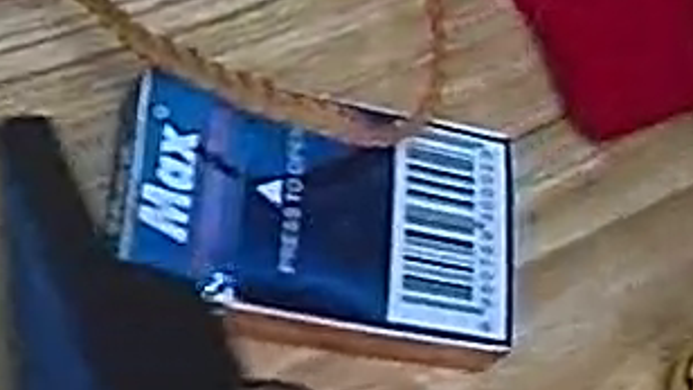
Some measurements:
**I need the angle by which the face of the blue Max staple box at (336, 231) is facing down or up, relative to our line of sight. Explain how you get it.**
Normal (right, down, forward): x=0.41, y=-0.39, z=-0.82
Result: up by 23°

